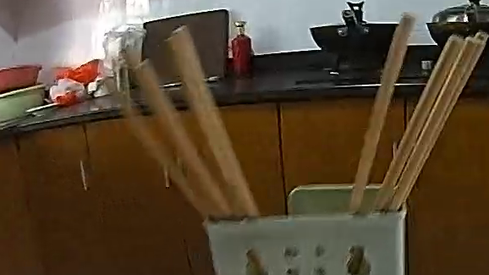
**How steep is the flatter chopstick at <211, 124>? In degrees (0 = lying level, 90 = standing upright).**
71°.

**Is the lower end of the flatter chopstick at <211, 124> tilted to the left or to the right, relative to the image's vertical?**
Right.

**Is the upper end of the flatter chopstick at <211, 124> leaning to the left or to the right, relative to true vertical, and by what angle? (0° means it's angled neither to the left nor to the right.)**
18° left.

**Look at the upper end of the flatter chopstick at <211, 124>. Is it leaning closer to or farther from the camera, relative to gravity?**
Farther.

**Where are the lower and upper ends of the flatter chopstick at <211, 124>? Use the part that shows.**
<252, 218> and <174, 29>

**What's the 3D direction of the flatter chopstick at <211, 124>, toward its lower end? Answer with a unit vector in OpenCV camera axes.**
x=0.40, y=0.91, z=0.02

